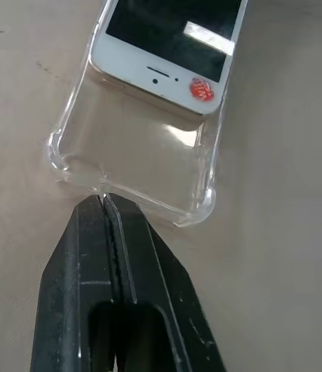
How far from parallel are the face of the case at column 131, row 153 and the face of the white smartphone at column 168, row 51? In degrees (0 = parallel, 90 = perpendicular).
3°
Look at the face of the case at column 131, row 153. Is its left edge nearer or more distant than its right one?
Nearer
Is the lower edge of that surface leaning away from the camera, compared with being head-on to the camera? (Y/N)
N
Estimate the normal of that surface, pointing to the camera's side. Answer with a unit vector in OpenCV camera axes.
(0.41, -0.30, -0.86)
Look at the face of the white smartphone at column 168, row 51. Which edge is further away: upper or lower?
Upper
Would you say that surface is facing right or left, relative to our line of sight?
Right
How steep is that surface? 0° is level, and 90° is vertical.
4°
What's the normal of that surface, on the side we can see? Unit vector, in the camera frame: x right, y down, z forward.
(0.39, -0.27, -0.88)
